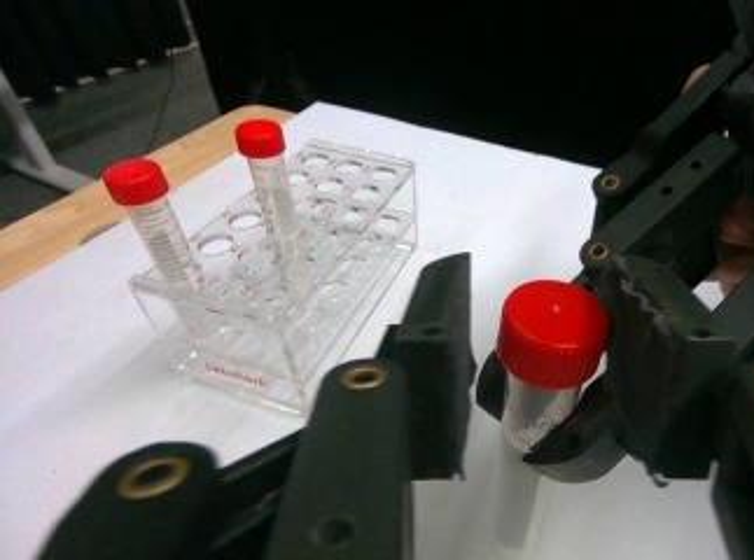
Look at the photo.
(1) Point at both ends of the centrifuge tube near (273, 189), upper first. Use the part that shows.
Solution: (255, 119) and (289, 255)
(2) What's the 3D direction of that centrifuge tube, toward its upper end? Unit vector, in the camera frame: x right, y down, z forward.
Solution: x=-0.07, y=-0.71, z=-0.70
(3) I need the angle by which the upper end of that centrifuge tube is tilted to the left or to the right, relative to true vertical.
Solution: 0 degrees.
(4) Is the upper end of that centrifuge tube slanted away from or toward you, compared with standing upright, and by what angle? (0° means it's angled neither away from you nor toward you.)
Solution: 2 degrees toward.
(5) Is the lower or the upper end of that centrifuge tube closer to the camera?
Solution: Upper.
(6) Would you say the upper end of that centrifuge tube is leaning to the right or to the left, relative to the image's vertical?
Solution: Left.
